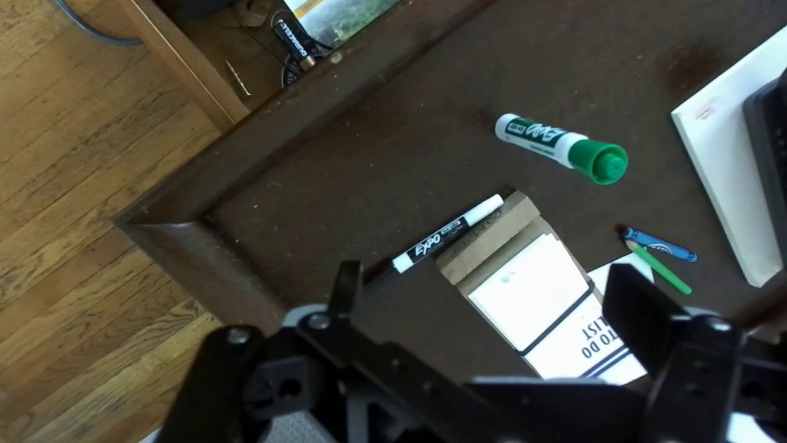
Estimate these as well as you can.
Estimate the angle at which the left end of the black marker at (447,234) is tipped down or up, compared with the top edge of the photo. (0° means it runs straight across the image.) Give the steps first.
Ends: left (393,269); right (502,197)
Result: down by 33 degrees
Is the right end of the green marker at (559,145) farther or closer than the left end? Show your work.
Ends: right (626,171); left (496,121)
Axis, left to right (right, down, forward): [0.19, 0.36, -0.91]
Result: closer
